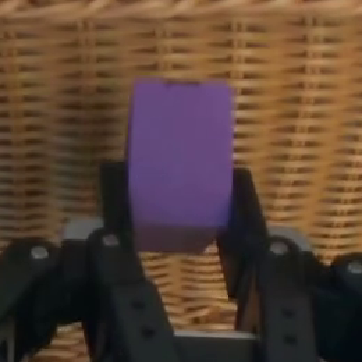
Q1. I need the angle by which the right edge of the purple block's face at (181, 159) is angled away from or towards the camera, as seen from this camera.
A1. Away from the camera by 6 deg

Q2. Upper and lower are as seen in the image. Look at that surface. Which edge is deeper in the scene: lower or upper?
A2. The upper edge

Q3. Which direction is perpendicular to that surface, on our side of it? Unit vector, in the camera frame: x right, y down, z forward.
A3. [0.10, -0.38, -0.92]

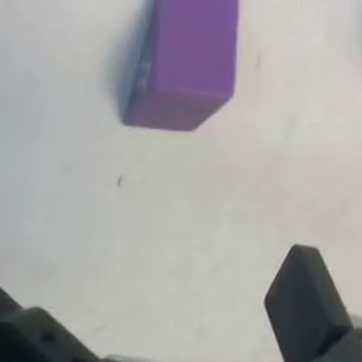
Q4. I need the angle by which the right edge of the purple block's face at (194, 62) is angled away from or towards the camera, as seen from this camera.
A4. Away from the camera by 13 deg

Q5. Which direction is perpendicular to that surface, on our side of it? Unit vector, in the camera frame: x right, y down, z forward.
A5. [0.20, -0.26, -0.94]

